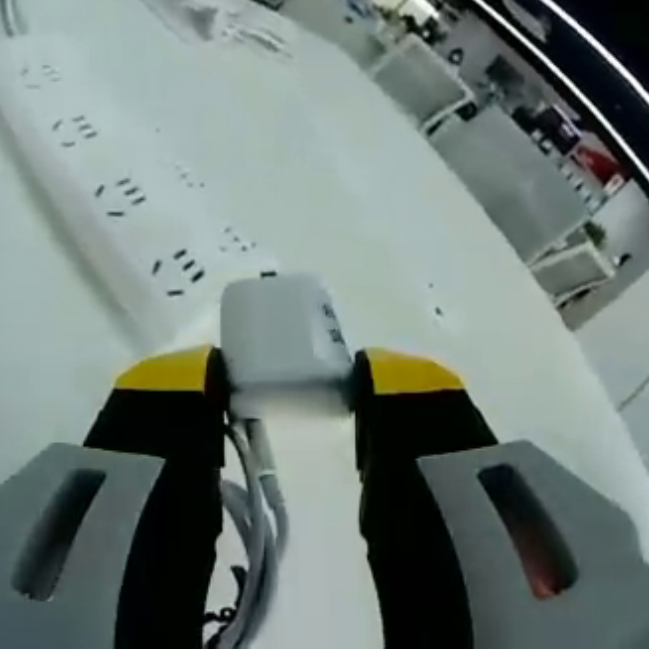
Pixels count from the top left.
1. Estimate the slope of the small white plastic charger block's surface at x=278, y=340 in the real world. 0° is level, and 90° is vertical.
42 deg
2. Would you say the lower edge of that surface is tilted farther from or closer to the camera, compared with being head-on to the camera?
closer
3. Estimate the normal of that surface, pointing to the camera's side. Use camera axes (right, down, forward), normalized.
x=-0.01, y=-0.70, z=-0.71
